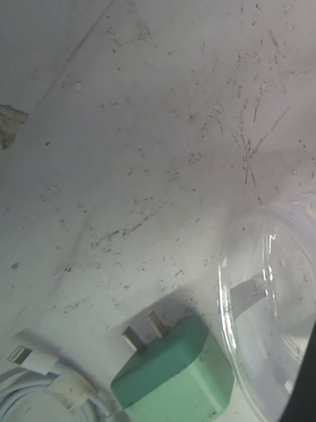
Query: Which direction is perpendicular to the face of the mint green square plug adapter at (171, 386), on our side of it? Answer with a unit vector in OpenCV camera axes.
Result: [-0.36, 0.12, -0.93]
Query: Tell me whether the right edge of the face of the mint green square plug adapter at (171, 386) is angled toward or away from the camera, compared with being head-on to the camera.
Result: Toward the camera
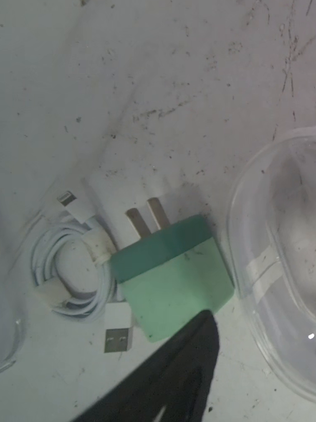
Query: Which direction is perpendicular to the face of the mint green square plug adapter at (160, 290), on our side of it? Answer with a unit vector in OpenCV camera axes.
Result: [-0.67, 0.24, -0.70]
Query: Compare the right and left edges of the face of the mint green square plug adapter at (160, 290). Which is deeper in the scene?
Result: The left edge
